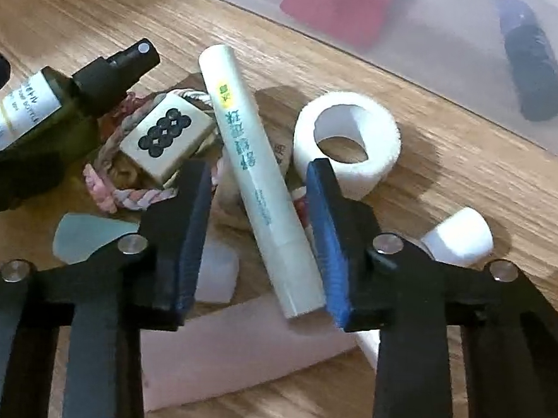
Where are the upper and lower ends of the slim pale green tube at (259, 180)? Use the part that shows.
(214, 46) and (307, 313)
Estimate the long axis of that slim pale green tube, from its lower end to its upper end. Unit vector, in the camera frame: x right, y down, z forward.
(-0.33, -0.92, 0.23)
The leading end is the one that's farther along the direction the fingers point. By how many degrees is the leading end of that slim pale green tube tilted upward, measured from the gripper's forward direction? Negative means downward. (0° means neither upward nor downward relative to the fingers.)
40
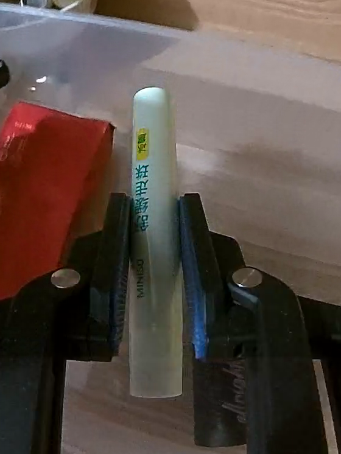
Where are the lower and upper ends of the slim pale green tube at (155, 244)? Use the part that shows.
(157, 398) and (152, 86)
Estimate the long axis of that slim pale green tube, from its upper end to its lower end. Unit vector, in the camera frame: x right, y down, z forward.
(0.03, 0.98, -0.22)
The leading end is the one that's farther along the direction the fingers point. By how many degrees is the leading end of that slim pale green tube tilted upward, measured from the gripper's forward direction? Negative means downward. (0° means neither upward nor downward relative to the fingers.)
45
